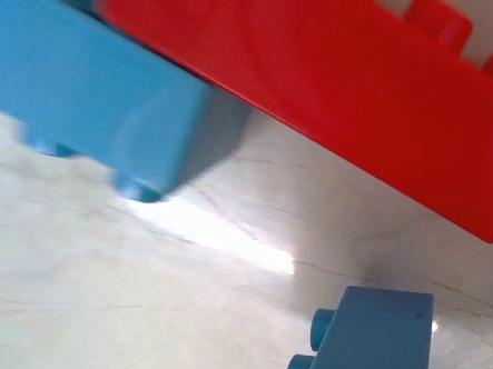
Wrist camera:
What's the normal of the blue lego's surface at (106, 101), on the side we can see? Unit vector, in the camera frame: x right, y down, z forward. [-0.31, 0.29, -0.90]
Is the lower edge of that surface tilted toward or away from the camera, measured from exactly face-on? away
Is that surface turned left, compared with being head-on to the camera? yes
